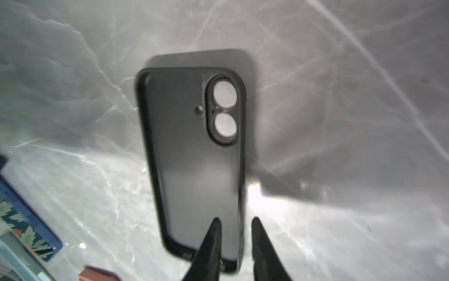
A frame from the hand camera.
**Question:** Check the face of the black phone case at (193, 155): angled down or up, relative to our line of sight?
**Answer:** down

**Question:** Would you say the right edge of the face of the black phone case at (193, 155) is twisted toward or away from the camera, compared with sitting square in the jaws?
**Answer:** toward

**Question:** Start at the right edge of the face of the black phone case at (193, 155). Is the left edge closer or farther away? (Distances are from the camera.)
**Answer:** farther away

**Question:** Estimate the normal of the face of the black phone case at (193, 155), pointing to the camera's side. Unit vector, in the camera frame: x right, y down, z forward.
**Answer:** [-0.32, 0.33, -0.89]

